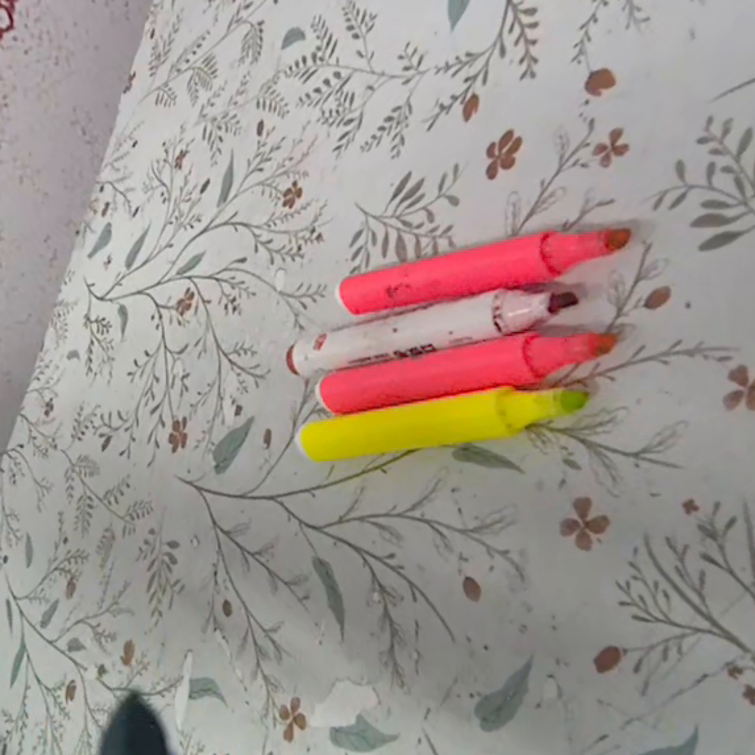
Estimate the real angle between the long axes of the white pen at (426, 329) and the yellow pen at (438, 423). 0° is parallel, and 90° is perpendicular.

2 degrees.

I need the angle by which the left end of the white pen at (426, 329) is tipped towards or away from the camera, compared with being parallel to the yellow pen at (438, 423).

1 degree away.

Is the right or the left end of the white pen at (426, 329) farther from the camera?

Left.

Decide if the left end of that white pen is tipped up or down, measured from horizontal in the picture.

Down.

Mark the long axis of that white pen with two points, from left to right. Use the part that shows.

(287, 359) and (578, 297)

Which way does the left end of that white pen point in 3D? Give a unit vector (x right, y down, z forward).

x=-0.73, y=0.12, z=0.67

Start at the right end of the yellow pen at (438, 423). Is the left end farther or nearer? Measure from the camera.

Farther.

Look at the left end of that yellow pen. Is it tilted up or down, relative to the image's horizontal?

Down.

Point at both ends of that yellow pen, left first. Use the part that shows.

(300, 445) and (587, 399)

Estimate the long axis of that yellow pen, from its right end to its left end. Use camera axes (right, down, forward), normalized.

x=-0.74, y=0.16, z=0.66

